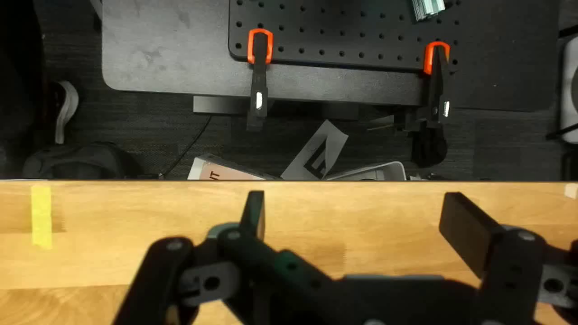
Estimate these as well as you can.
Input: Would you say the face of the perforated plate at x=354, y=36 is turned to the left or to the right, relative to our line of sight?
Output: Right
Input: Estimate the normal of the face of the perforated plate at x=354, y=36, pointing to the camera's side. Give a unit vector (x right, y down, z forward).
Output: (0.13, 0.00, -0.99)
